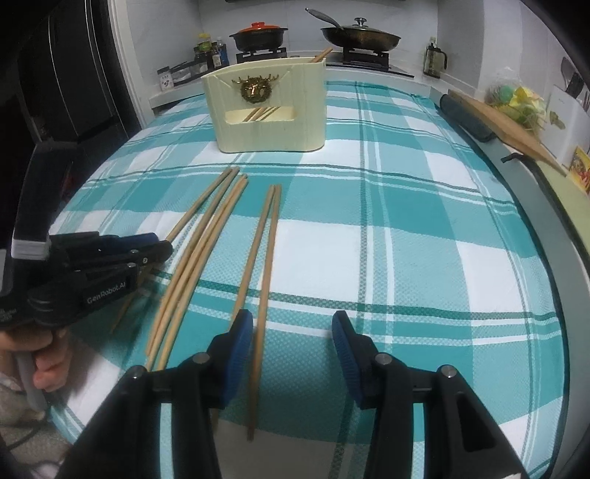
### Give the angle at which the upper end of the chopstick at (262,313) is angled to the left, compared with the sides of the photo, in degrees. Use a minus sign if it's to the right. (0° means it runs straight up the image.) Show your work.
Ends: upper (279,184); lower (250,440)
Result: -7

